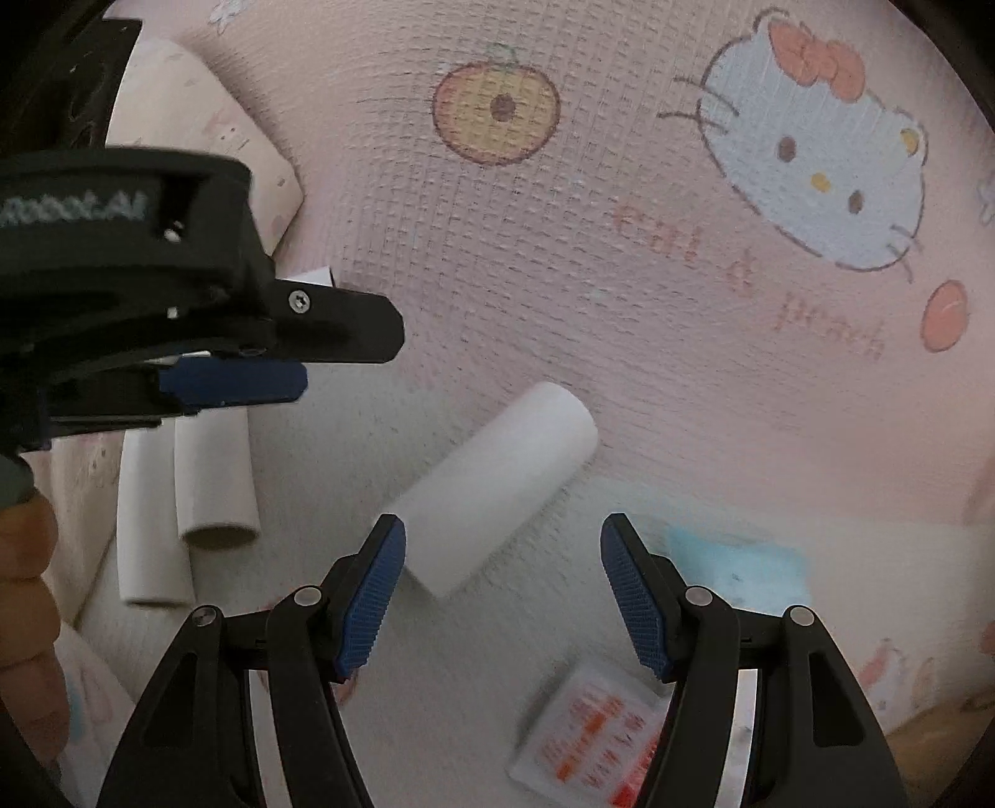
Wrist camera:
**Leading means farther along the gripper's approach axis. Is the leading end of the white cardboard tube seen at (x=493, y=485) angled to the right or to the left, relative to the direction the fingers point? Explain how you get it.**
Ends: upper (x=575, y=397); lower (x=408, y=572)
Axis, lower to upper (right, down, forward): (0.66, -0.62, 0.43)
Fingers: (0.00, -0.22, 0.98)
Result: right

